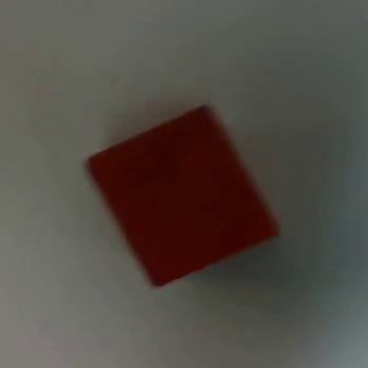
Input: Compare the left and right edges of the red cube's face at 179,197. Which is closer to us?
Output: The right edge.
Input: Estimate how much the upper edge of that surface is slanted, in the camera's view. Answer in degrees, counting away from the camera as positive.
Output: 4
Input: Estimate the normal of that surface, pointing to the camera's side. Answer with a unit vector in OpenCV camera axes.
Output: (-0.15, -0.08, -0.98)
